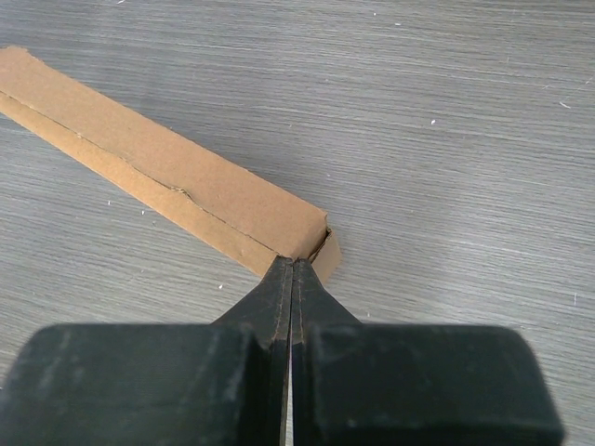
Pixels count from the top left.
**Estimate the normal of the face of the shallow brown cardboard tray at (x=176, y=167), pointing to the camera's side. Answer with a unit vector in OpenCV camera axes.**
x=0.08, y=-0.54, z=-0.84

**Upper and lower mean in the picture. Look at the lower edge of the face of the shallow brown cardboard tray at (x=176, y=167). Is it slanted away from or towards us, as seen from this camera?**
Towards us

